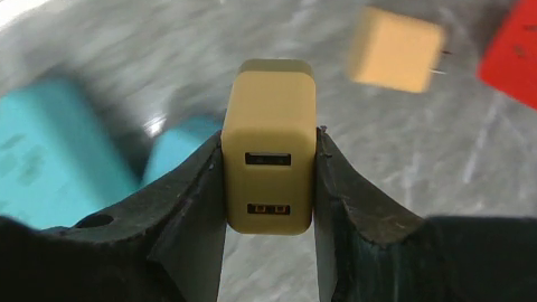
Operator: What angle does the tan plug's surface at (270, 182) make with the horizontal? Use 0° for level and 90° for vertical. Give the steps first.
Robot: Normal (right, down, forward): x=-0.05, y=0.52, z=-0.86
Up: x=0.12, y=0.47, z=-0.88
Result: 10°
